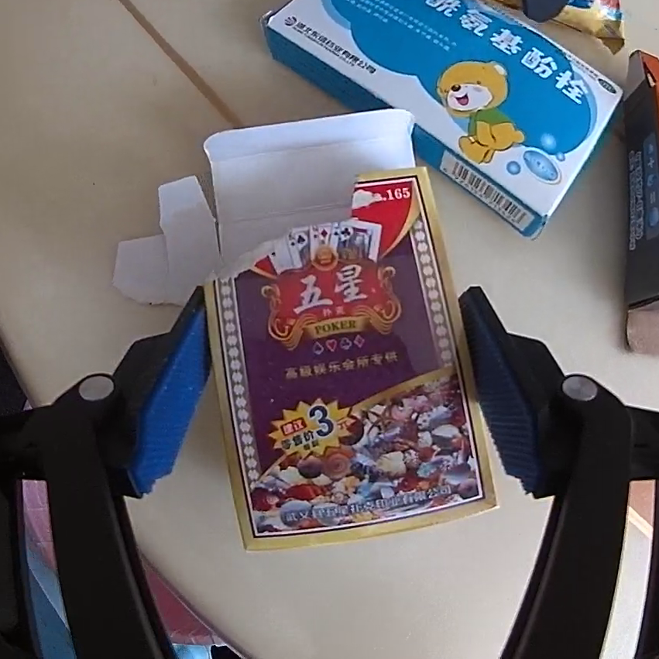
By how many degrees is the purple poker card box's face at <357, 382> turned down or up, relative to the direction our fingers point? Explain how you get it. Normal (right, down, forward): (-0.02, -0.10, -0.99)
Fingers: (0.01, -0.55, 0.84)
Result: up by 39°
